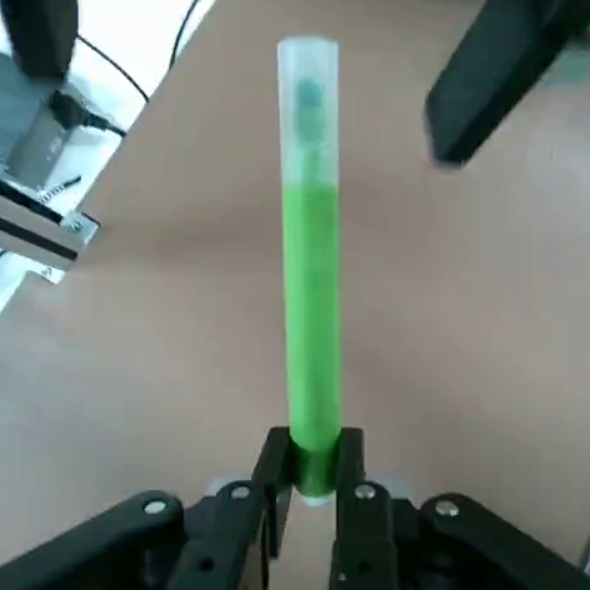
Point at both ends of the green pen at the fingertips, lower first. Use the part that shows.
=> (315, 497) and (309, 38)
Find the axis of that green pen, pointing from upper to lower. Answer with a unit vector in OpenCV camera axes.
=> [0.02, 0.98, 0.21]
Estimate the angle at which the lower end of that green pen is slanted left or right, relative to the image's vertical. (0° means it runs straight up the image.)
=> right by 1 deg
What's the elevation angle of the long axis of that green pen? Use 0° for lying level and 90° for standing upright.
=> 23 deg
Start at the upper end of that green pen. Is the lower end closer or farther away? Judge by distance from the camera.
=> farther away
